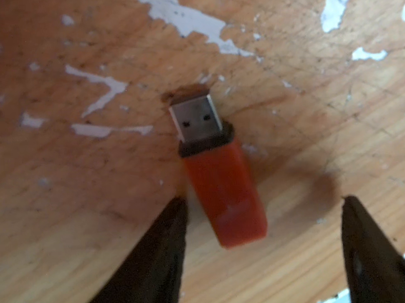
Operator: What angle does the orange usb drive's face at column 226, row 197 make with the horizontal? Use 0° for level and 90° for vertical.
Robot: 1°.
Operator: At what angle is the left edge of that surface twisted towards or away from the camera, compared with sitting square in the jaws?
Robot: 5° towards.
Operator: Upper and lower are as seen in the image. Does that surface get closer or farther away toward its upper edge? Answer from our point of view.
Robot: Closer.
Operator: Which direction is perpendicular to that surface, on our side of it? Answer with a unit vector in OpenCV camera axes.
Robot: x=-0.10, y=0.60, z=-0.80
